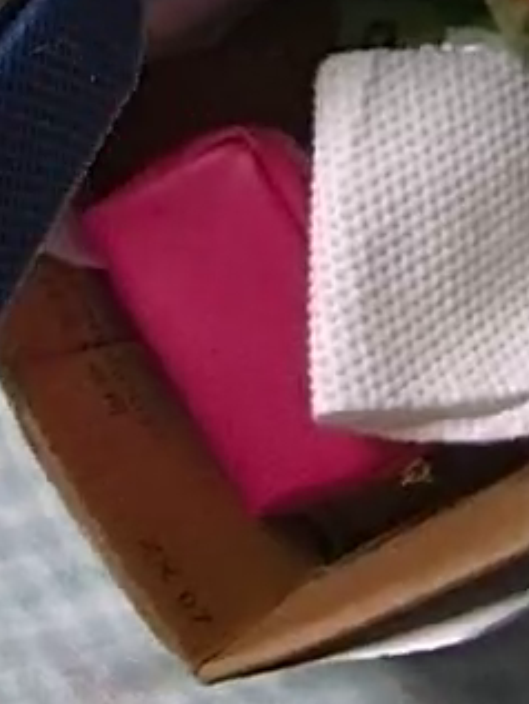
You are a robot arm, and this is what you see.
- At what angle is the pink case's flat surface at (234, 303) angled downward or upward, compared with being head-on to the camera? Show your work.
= Normal (right, down, forward): [-0.36, 0.12, -0.92]
Result: down by 5 deg
